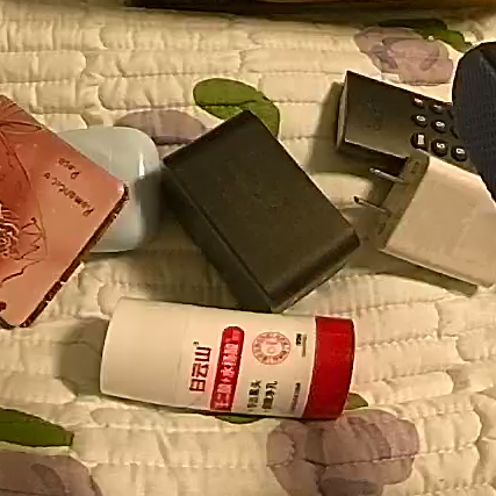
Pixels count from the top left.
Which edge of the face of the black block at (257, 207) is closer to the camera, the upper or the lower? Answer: The lower edge.
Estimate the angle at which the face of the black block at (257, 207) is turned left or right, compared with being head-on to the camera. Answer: 5 degrees right.
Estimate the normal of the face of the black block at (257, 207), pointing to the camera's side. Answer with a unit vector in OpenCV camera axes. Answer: [0.08, -0.27, -0.96]
